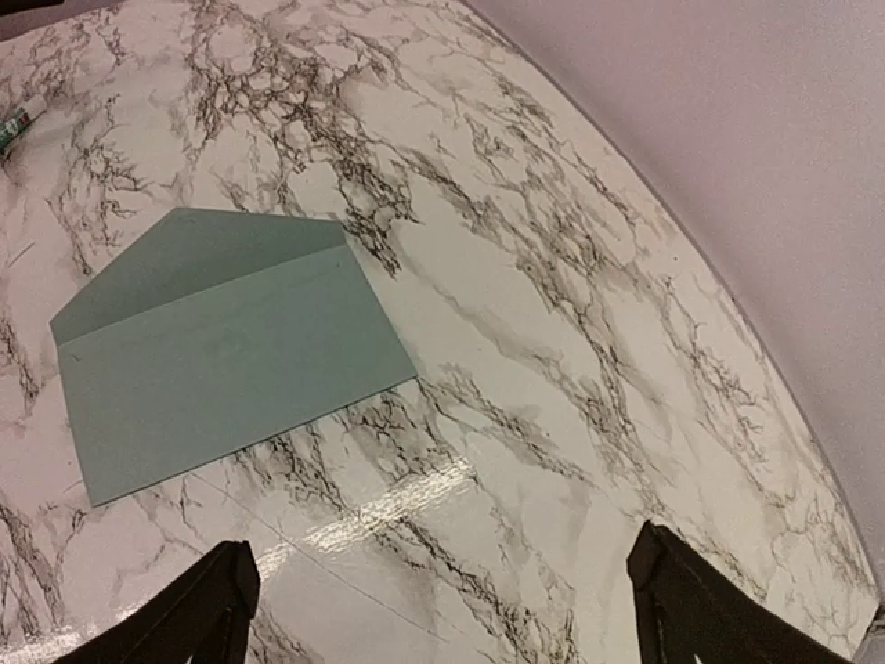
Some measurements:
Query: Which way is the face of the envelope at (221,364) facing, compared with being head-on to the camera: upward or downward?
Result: up
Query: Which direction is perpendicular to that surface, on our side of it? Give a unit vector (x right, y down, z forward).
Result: (0.26, -0.44, -0.86)
